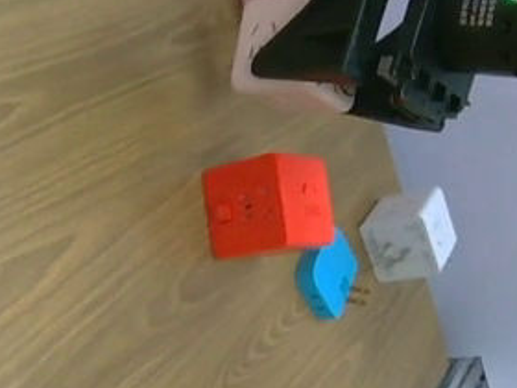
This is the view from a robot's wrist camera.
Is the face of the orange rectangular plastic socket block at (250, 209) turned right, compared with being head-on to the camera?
No.

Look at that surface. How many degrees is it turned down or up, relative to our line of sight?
0 deg.

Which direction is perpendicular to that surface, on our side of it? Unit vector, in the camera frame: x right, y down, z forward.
(-0.56, -0.02, -0.83)

